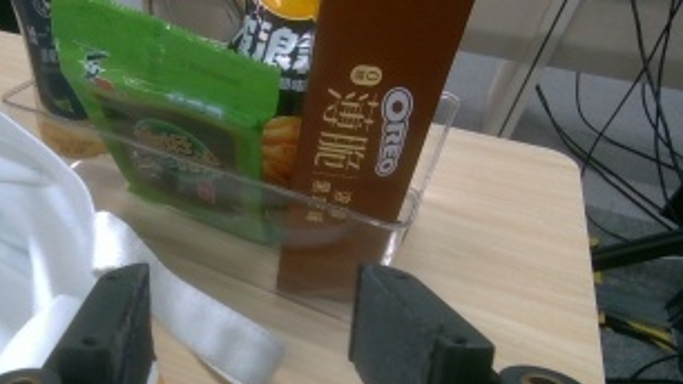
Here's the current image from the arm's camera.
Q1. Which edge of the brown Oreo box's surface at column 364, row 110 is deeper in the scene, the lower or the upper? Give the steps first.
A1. Normal (right, down, forward): x=0.00, y=0.56, z=-0.83
Result: lower

